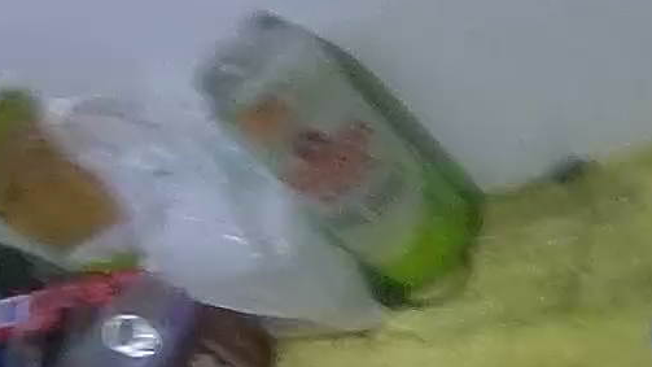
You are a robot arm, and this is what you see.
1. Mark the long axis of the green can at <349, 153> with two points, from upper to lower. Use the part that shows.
<234, 31> and <464, 276>
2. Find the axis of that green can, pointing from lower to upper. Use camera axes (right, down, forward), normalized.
[-0.64, -0.65, -0.42]
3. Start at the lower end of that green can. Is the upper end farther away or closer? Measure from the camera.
Closer.
